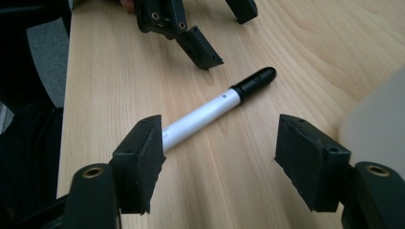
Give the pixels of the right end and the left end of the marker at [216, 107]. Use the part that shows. [275, 70] and [159, 143]
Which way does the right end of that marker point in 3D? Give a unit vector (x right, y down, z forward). x=0.81, y=-0.51, z=0.30
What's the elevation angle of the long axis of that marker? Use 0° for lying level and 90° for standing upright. 2°
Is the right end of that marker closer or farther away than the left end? farther away
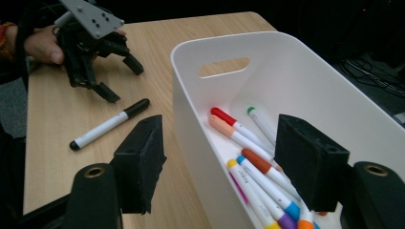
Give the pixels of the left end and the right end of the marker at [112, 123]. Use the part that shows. [70, 147] and [149, 101]
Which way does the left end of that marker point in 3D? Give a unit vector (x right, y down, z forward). x=-0.70, y=0.51, z=-0.50
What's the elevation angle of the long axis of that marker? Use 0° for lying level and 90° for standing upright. 0°
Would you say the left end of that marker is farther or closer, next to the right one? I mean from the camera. closer
